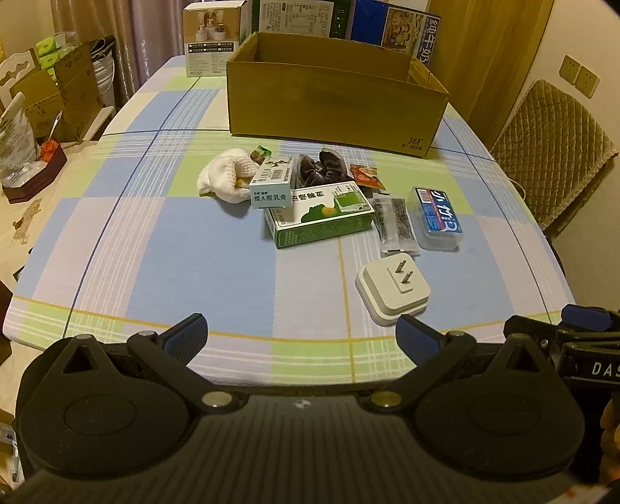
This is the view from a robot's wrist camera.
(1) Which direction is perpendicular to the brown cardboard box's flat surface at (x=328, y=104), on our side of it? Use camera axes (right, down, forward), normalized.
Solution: (-0.03, 0.83, -0.56)
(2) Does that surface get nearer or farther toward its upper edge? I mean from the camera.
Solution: nearer
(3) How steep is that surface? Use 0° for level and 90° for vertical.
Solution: 88°
